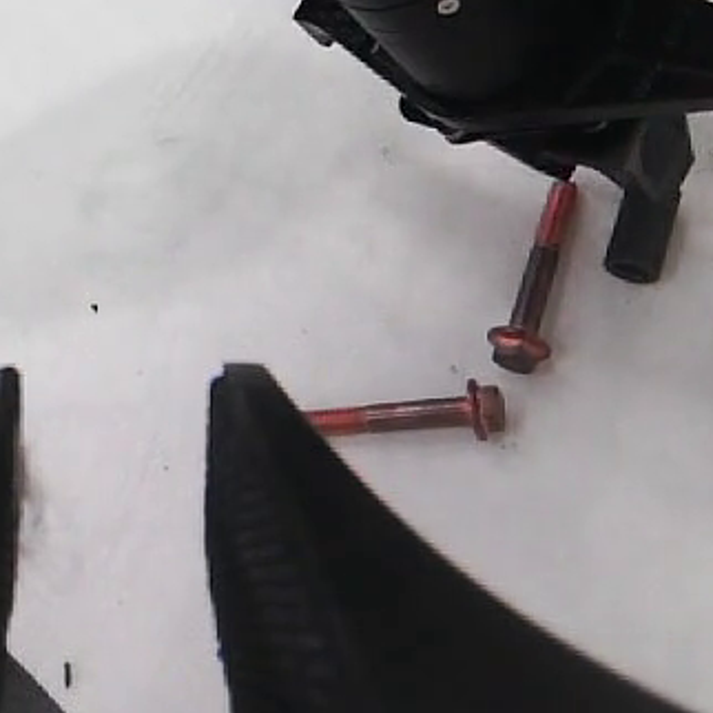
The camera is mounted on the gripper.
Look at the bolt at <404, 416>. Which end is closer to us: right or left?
Right
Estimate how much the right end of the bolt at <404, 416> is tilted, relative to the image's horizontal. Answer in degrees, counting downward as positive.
-5
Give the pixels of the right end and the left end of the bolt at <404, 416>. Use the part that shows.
<505, 408> and <307, 424>
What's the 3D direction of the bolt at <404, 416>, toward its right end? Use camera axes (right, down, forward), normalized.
(0.97, -0.13, -0.21)
